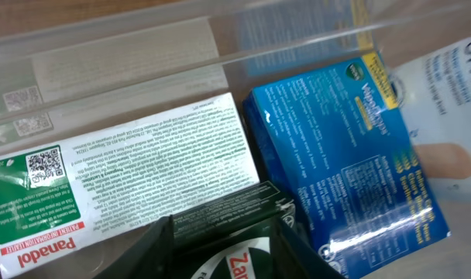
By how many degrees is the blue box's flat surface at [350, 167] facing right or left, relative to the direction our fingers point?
right by 11 degrees
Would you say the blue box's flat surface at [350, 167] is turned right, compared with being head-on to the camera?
yep
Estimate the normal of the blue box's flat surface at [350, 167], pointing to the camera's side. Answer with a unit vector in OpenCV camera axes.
x=0.21, y=-0.12, z=-0.97
